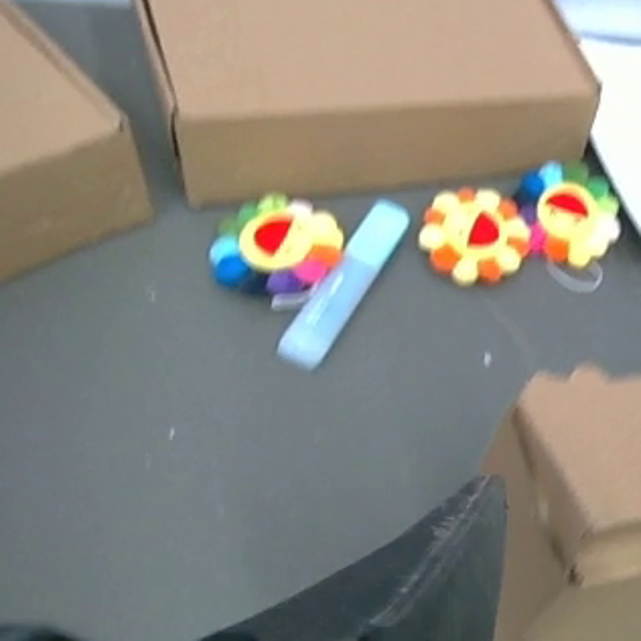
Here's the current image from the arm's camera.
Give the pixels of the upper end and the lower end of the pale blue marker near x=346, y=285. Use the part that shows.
x=400, y=206 and x=292, y=364
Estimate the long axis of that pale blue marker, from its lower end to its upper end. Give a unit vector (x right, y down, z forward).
(0.48, -0.74, 0.47)
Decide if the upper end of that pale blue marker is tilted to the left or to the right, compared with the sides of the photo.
right
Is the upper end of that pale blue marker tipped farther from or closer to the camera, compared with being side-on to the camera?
farther
